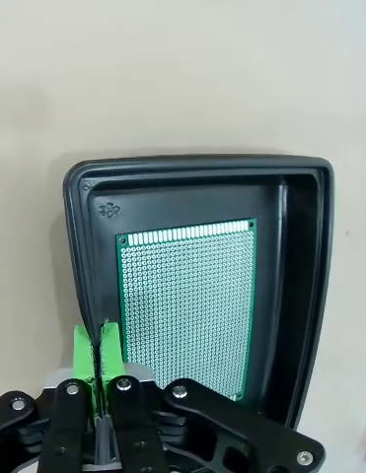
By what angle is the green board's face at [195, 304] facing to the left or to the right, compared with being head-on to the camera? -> 26 deg right
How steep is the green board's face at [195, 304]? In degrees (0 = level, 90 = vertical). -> 5 deg
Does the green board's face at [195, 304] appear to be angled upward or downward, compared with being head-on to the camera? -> Down
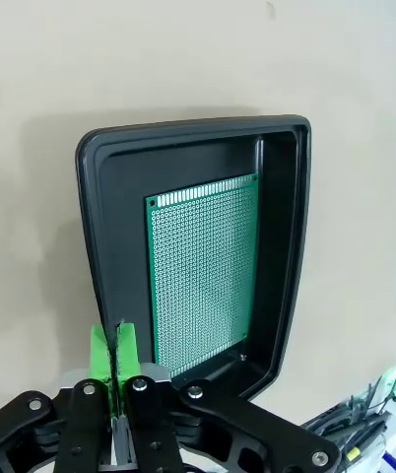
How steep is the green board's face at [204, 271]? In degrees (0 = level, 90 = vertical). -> 12 deg
